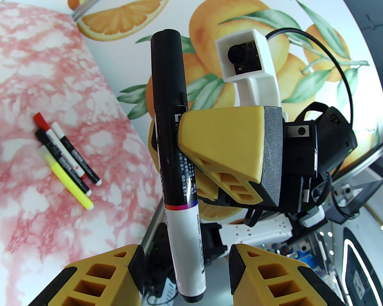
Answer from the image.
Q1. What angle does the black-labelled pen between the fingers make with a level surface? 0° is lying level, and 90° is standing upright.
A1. 21 degrees

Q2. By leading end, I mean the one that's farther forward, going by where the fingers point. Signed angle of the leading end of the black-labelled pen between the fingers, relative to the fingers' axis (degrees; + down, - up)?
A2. -66

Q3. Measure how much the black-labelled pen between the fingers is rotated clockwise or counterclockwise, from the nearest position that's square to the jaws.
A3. 6 degrees counterclockwise

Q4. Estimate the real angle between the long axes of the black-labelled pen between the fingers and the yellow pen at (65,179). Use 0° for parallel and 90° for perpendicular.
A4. 34 degrees

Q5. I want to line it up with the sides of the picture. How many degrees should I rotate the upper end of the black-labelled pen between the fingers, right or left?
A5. turn it 6 degrees right

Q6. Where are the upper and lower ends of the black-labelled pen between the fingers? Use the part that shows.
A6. (164,29) and (192,302)

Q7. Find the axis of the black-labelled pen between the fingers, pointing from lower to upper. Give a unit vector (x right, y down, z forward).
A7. x=-0.10, y=-0.99, z=-0.05

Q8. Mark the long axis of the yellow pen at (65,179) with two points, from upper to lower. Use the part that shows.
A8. (41,147) and (92,208)

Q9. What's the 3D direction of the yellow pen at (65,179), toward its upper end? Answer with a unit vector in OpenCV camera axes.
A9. x=-0.53, y=-0.76, z=-0.37

